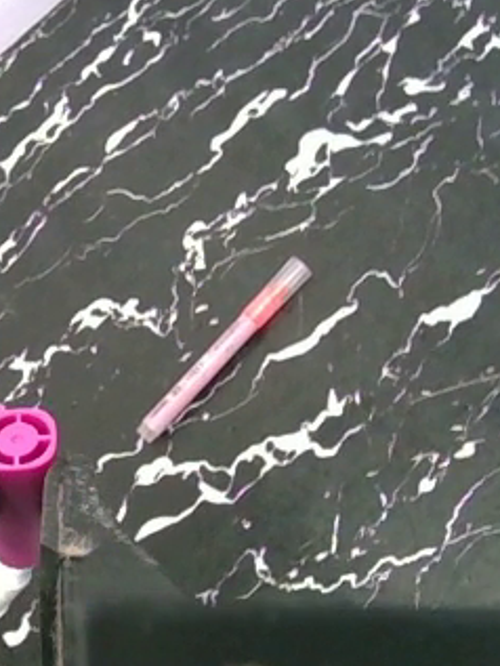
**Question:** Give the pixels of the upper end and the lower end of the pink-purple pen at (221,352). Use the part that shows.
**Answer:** (304,263) and (140,439)

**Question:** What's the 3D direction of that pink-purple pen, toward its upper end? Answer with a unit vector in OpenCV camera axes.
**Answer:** x=0.67, y=-0.73, z=0.12

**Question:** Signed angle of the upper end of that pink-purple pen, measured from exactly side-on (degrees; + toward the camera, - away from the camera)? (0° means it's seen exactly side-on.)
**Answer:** -5

